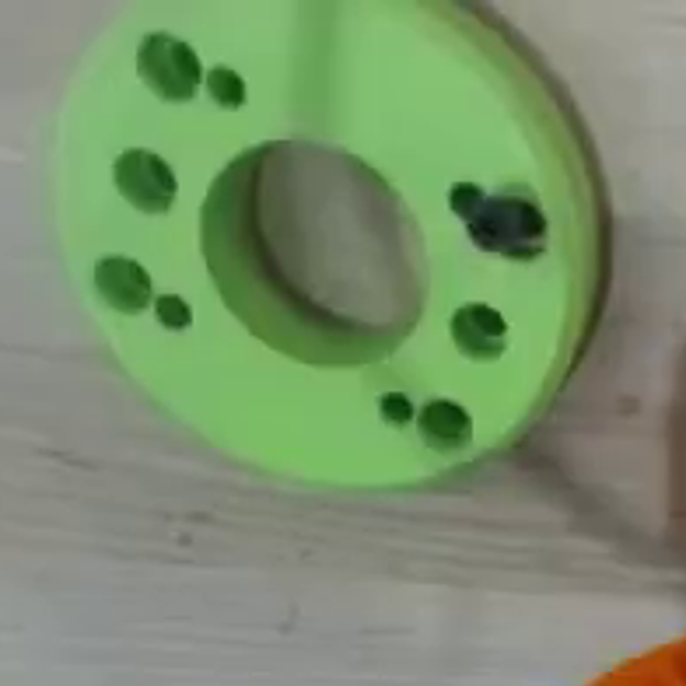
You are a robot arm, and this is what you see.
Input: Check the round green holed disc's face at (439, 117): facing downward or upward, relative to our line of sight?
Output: downward
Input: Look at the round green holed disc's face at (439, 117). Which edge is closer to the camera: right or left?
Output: the right edge
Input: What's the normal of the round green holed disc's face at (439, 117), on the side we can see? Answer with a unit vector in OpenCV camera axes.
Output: x=-0.33, y=0.33, z=-0.88
